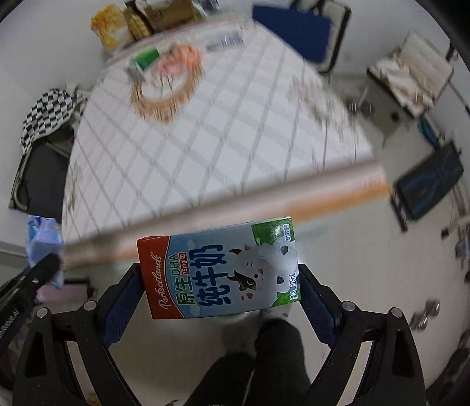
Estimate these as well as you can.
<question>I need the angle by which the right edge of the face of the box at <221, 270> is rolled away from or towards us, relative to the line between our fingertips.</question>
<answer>Towards us by 4 deg.</answer>
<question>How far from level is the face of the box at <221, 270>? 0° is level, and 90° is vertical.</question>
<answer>14 deg.</answer>
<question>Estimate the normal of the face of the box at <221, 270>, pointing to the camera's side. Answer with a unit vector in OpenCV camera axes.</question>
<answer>[0.02, -0.13, -0.99]</answer>
